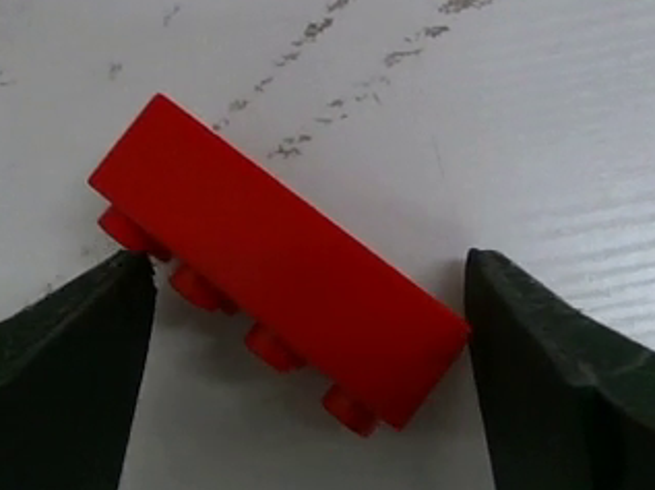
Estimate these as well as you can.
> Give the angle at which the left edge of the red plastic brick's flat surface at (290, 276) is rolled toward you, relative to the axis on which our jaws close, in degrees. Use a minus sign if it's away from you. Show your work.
Normal (right, down, forward): (-0.05, -0.07, -1.00)
Line between the fingertips: (1.00, -0.01, -0.01)
Result: -2
